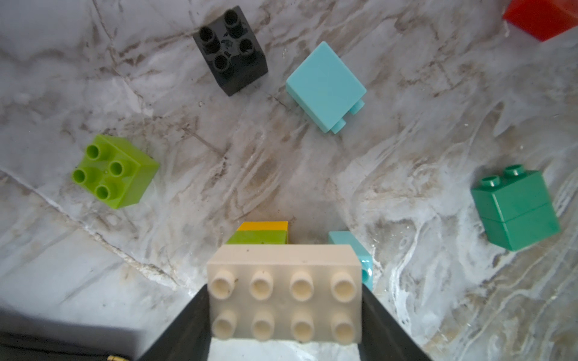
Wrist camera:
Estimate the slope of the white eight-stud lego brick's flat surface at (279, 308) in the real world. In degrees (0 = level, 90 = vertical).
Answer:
4°
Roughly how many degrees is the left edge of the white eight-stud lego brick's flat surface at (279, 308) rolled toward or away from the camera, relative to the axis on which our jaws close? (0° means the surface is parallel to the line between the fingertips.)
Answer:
3° away from the camera
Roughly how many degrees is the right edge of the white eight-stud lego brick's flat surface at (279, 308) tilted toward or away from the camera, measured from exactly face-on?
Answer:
6° toward the camera
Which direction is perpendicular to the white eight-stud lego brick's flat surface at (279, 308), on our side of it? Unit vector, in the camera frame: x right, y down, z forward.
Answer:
(-0.04, 0.02, -1.00)
